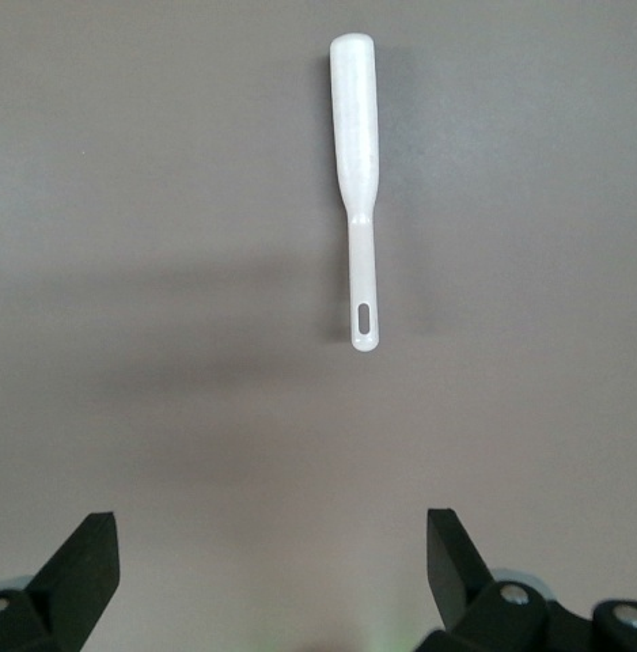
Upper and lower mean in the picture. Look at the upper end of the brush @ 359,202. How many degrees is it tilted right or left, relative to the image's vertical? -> 3° left
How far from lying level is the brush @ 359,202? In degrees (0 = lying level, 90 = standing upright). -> 2°
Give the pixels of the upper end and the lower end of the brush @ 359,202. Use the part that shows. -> 350,34 and 366,351
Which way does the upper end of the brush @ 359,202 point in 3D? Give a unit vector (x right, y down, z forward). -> (-0.07, -0.97, -0.21)
